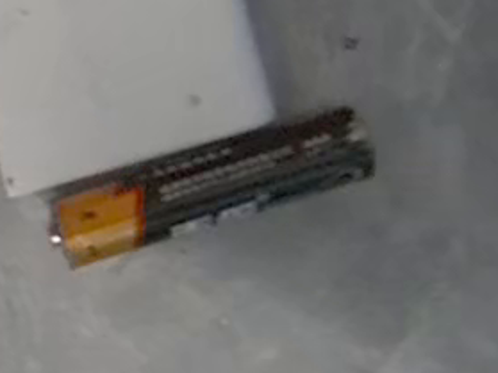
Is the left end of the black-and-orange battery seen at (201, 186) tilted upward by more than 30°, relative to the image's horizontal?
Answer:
No
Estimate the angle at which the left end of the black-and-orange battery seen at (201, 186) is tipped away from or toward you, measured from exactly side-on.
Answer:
8° toward
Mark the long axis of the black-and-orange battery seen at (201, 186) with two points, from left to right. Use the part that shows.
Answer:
(51, 233) and (367, 134)
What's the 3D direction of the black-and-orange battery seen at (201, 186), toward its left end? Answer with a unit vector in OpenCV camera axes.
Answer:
(-0.94, 0.30, -0.17)
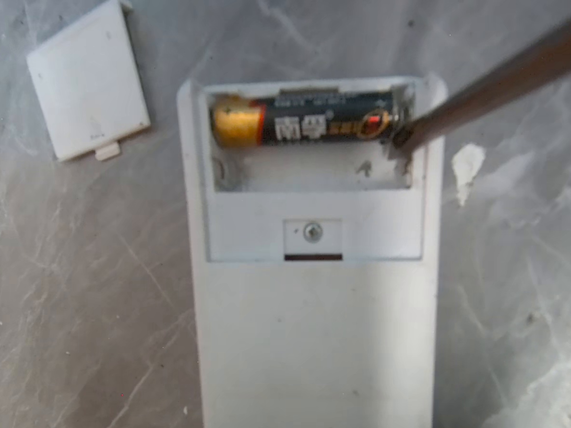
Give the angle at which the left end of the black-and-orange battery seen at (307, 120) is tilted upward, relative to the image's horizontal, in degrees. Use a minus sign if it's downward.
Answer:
-3
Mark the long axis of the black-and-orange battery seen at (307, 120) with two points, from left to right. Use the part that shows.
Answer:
(211, 125) and (401, 115)
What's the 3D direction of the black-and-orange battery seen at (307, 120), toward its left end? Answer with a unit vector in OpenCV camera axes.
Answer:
(-0.98, 0.04, 0.18)
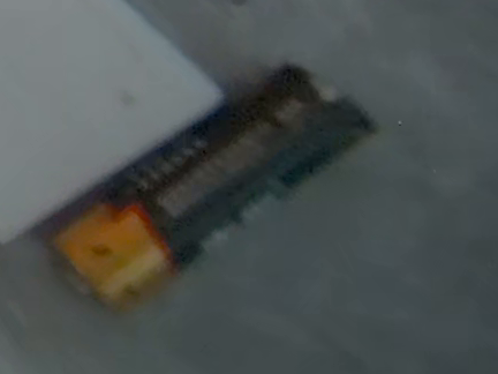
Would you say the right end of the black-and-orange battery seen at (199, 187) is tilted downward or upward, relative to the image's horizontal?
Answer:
Up
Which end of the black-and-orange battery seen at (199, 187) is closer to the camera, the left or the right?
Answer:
Left
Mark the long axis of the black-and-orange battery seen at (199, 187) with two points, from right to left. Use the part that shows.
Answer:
(325, 83) and (82, 283)
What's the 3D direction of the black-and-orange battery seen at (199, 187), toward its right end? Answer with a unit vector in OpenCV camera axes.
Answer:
(0.68, -0.71, 0.20)
